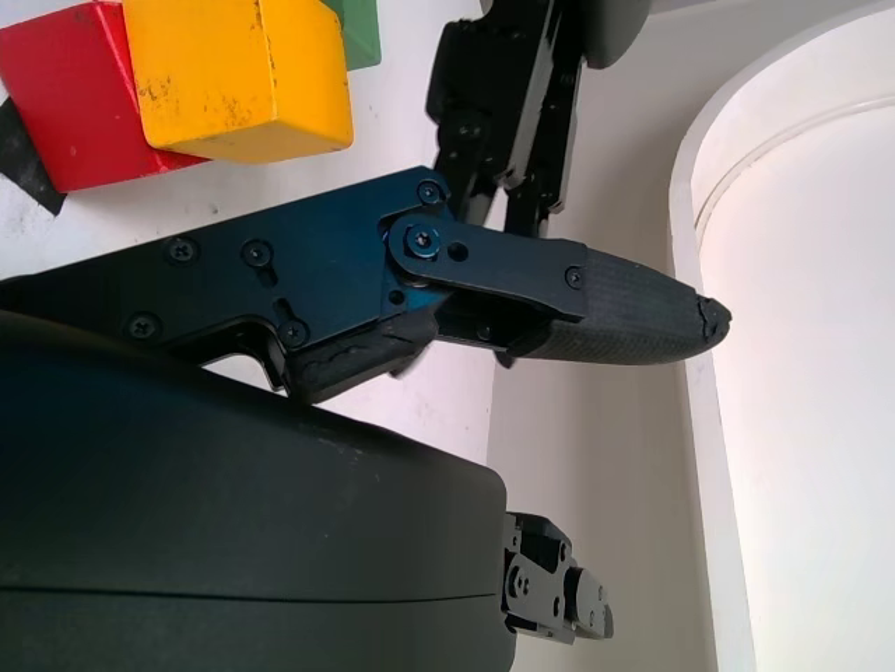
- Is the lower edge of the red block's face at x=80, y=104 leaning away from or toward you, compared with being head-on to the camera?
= Away.
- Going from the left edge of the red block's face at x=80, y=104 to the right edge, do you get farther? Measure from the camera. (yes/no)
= No.
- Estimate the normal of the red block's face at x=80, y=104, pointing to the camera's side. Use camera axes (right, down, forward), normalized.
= (-0.27, 0.42, -0.87)
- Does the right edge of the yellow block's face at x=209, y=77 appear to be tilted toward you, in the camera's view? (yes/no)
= Yes.
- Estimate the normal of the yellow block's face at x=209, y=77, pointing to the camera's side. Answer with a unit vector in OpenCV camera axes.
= (-0.32, 0.22, -0.92)
